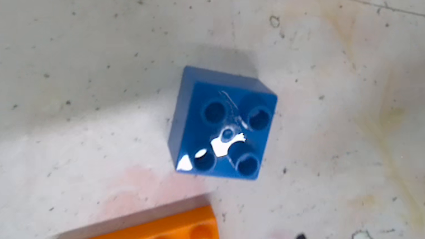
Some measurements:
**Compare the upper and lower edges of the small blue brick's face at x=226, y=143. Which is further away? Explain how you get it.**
Normal (right, down, forward): [0.23, 0.28, -0.93]
Result: Lower

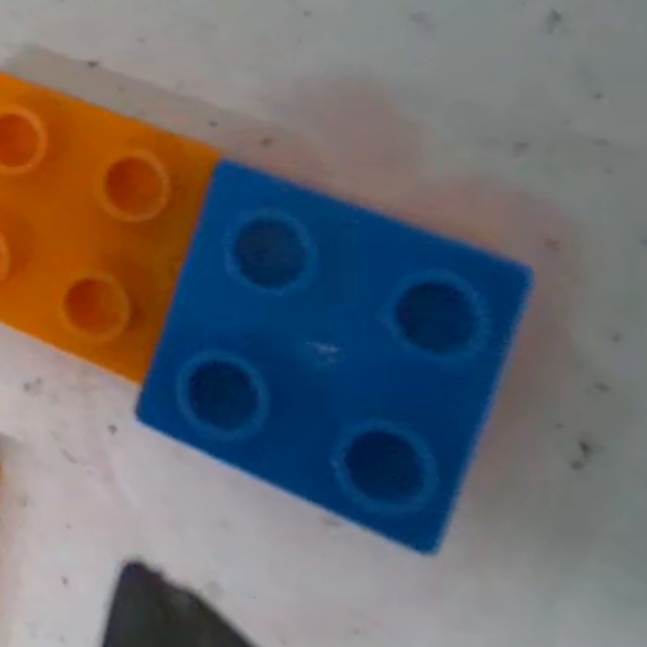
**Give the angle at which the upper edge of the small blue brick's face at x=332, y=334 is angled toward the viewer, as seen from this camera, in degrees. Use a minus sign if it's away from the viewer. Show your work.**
Normal (right, down, forward): [0.03, 0.15, -0.99]
Result: 9

